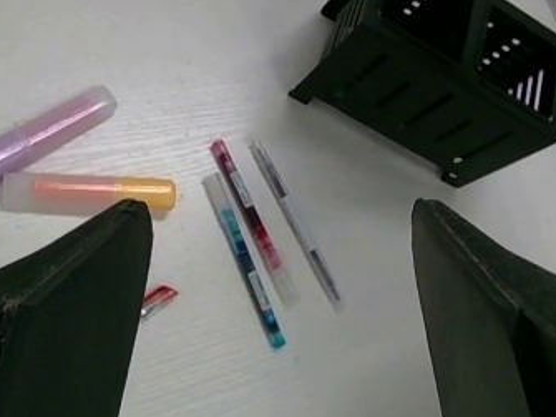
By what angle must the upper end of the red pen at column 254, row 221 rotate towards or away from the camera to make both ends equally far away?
Turn it towards the camera by 1°
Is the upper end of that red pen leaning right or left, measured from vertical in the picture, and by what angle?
Left by 25°
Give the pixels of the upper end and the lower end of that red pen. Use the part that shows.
column 216, row 140 and column 292, row 304
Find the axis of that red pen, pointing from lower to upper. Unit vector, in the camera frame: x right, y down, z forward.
x=-0.43, y=-0.90, z=0.02
